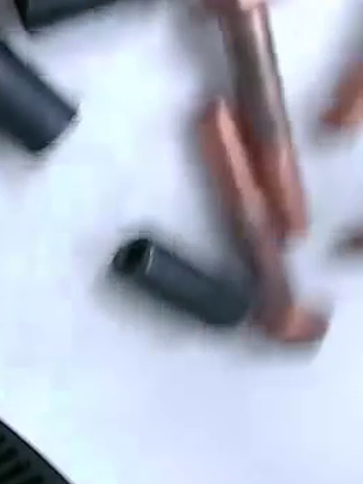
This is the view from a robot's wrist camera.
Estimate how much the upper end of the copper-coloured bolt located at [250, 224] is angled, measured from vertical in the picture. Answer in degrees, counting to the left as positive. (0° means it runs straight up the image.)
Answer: 20
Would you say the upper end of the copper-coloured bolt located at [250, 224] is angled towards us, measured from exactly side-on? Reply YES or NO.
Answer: YES
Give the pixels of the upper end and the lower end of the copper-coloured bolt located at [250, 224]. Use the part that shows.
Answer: [206, 104] and [296, 346]
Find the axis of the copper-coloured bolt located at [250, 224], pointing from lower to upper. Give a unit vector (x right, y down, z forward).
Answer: [-0.34, -0.87, -0.36]
